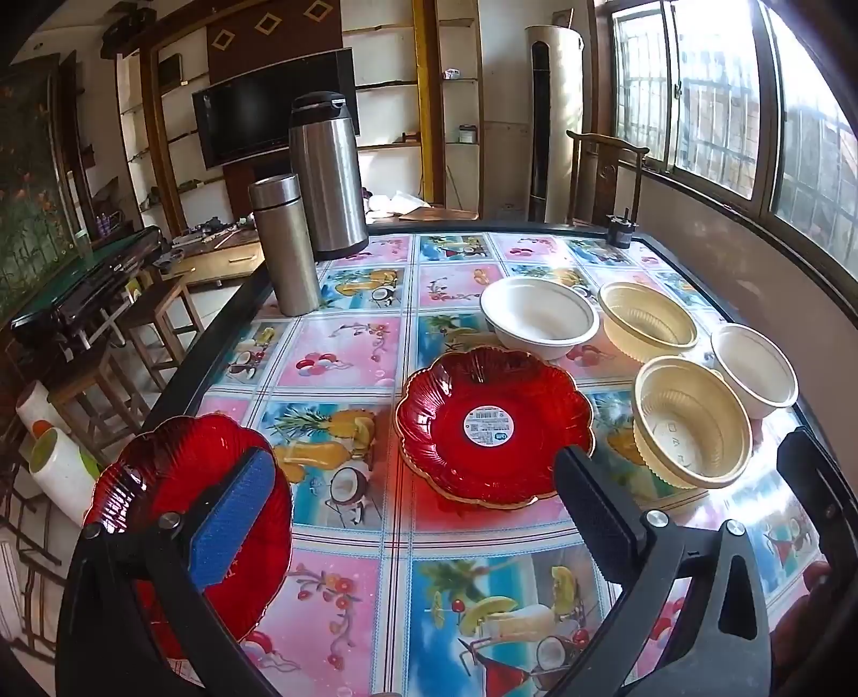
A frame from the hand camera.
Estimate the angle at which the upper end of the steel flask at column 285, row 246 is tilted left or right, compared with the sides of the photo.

Left by 12 deg.

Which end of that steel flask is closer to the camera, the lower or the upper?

Upper.

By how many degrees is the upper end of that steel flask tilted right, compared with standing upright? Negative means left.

1

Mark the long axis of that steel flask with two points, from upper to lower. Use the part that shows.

column 272, row 177 and column 302, row 315

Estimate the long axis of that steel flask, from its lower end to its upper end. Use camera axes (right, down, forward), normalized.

[-0.01, -0.78, -0.63]

